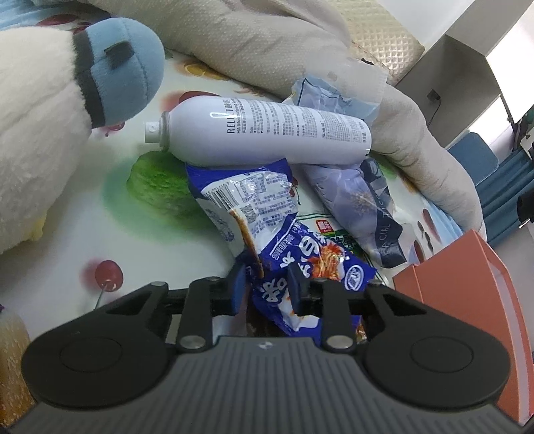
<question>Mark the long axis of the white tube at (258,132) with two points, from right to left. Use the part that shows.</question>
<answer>(370,144) and (145,131)</answer>
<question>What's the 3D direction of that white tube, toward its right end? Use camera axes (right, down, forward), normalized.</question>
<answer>x=0.86, y=-0.11, z=0.49</answer>
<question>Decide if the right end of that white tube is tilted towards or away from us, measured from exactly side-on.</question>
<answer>away</answer>
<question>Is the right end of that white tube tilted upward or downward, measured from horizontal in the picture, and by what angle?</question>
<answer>3 degrees down</answer>
